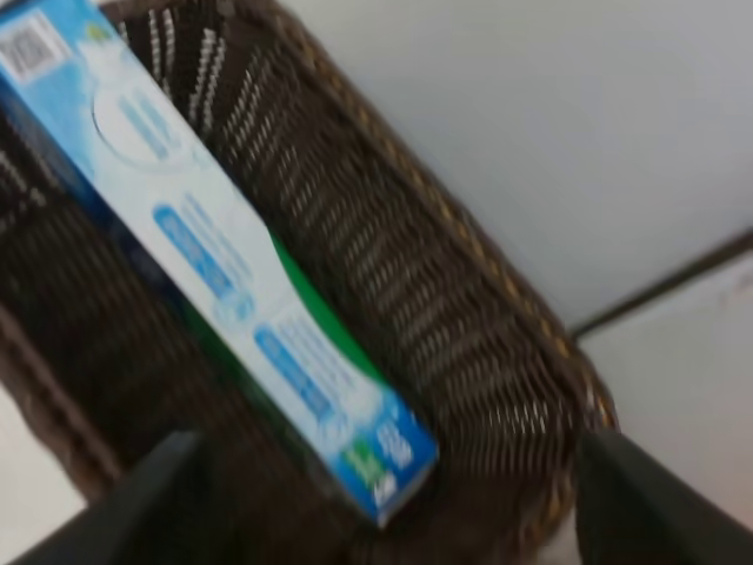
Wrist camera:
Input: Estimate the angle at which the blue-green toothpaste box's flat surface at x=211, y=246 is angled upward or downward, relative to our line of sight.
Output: Upward by 6°
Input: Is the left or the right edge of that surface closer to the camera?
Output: The left edge
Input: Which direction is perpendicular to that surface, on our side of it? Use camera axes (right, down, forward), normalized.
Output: x=0.46, y=-0.05, z=-0.89
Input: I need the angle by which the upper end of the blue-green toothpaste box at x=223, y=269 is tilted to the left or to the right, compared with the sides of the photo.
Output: To the left by 40°
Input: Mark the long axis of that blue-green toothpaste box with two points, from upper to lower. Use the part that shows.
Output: x=3, y=8 and x=413, y=497
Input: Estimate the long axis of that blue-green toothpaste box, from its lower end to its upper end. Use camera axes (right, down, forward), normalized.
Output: x=-0.59, y=-0.77, z=-0.26
